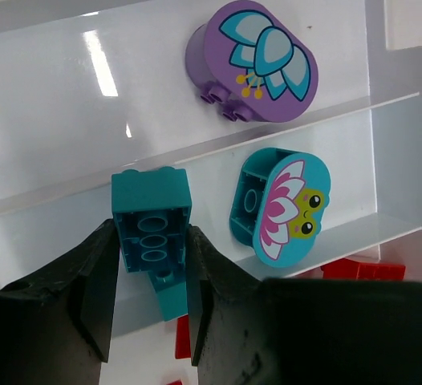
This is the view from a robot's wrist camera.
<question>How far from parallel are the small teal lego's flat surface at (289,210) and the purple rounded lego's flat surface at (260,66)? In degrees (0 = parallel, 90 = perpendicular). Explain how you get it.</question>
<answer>Normal (right, down, forward): [0.35, 0.21, -0.91]
Other normal: [0.34, 0.24, -0.91]
Result: 1°.</answer>
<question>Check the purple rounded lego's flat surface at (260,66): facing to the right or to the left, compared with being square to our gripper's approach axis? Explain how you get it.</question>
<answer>Normal (right, down, forward): [0.34, 0.24, -0.91]
Fingers: [-0.08, -0.77, 0.64]
Result: Right.</answer>
